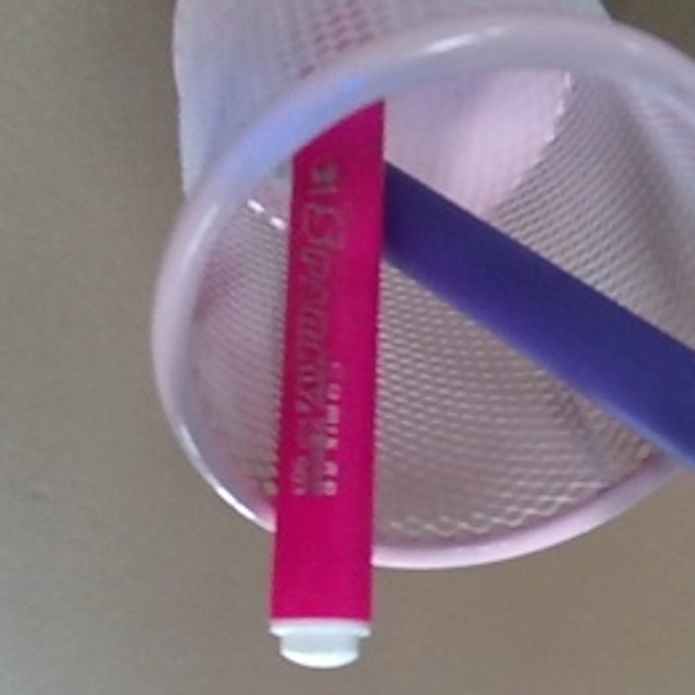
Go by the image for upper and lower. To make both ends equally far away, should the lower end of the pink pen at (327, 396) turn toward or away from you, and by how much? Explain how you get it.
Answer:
Ends: lower (318, 667); upper (337, 101)
Axis, upper to lower (right, down, forward): (-0.04, 0.95, -0.32)
Result: Turn it 17 degrees away from me
